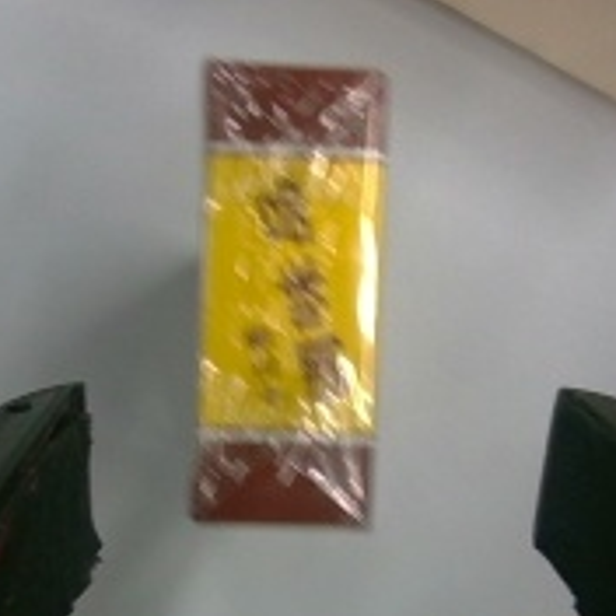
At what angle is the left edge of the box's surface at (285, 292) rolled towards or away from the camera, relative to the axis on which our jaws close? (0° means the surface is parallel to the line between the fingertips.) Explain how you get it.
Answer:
Normal (right, down, forward): x=0.07, y=-0.13, z=-0.99
Line between the fingertips: x=1.00, y=0.01, z=0.08
Result: away from the camera by 1°
